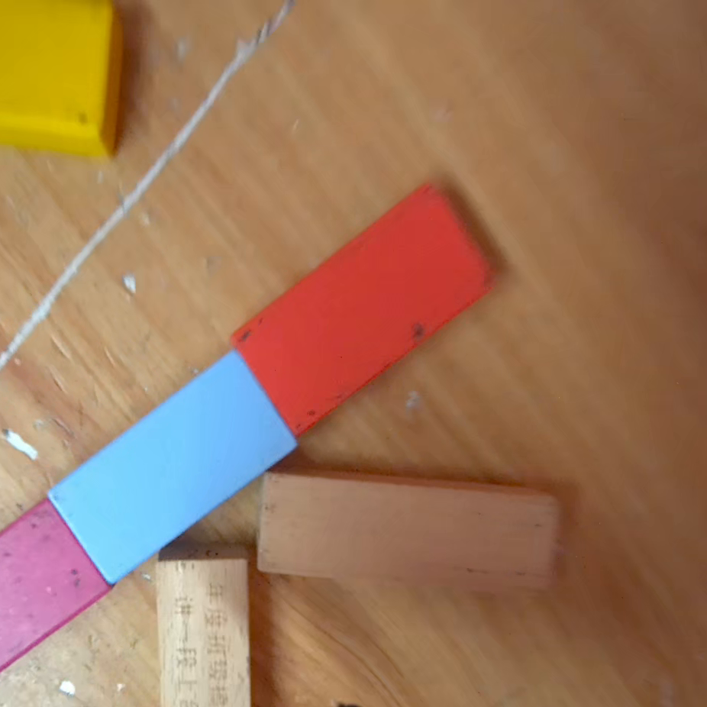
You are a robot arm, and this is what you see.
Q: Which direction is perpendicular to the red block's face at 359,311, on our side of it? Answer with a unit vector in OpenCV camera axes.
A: x=0.24, y=-0.06, z=-0.97
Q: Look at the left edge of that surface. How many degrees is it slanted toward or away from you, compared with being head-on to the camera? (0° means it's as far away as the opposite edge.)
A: toward me by 14 degrees
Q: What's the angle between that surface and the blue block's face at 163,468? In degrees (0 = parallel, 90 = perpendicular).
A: 0 degrees
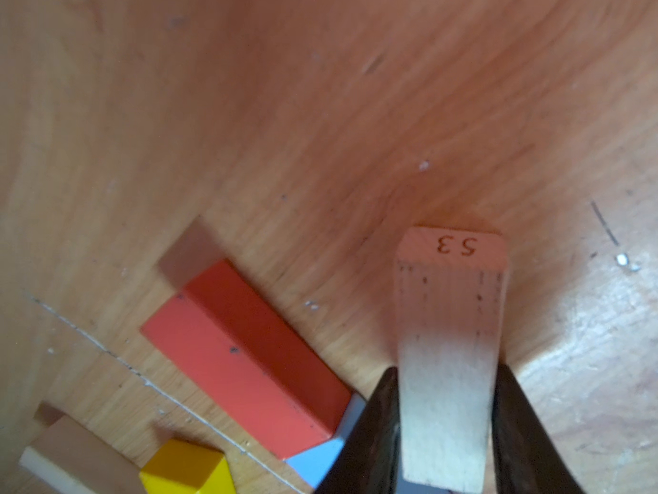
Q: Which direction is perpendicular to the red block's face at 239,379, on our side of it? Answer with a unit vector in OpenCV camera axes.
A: x=-0.48, y=0.47, z=-0.74
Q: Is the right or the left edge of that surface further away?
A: the left edge
